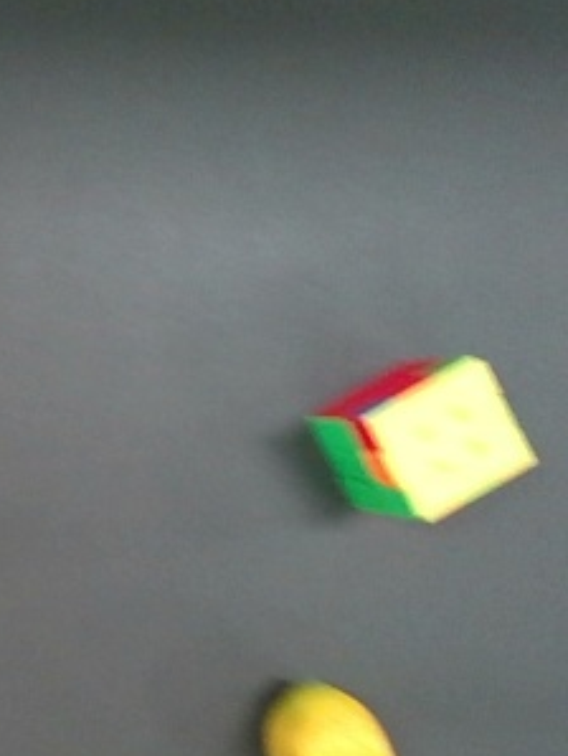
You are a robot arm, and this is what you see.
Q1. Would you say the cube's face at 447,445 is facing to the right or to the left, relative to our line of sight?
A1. Right

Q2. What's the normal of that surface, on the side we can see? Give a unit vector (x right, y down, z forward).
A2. x=0.42, y=-0.03, z=-0.91

